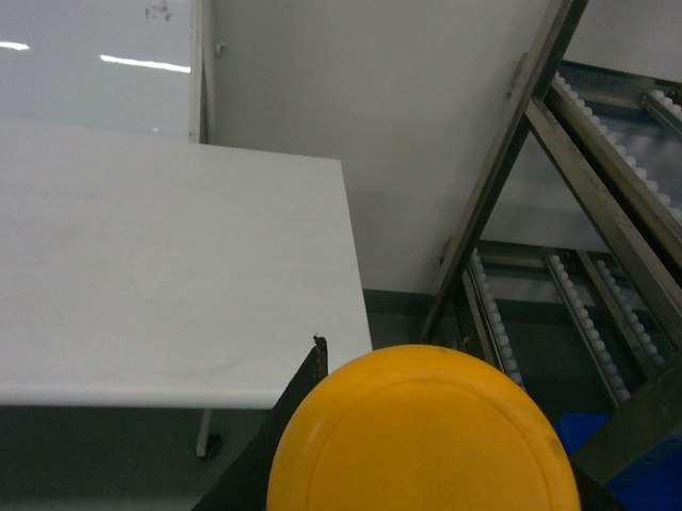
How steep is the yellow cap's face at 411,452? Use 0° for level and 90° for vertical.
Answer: 26 degrees.
